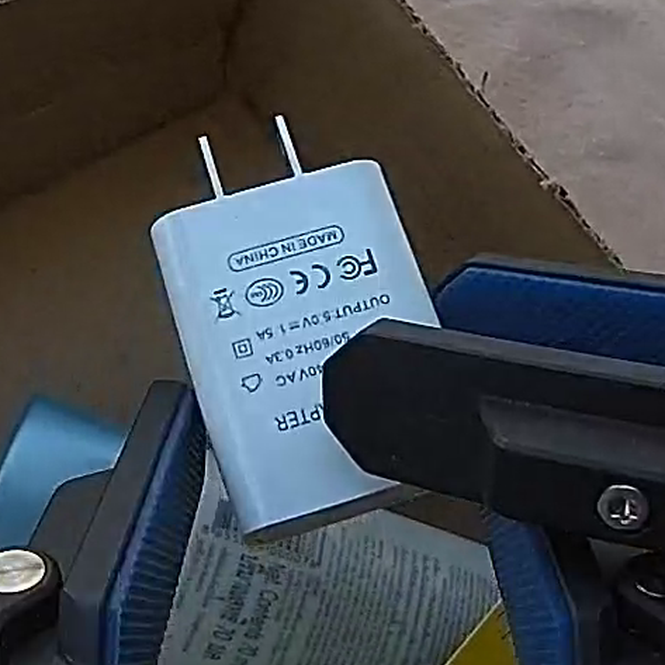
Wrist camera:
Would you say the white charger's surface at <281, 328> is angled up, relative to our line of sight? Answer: Yes.
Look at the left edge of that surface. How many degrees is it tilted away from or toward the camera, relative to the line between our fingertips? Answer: Toward by 3°.
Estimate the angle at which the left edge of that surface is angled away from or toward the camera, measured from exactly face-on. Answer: 0°.
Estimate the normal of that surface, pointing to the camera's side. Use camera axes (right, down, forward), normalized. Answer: x=0.05, y=-0.18, z=-0.98
